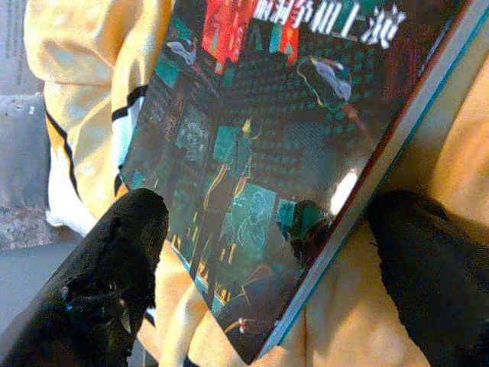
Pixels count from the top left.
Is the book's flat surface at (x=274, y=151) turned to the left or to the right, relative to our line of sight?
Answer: Left
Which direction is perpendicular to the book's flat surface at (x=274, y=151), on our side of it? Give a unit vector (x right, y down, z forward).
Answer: [-0.77, -0.04, -0.64]
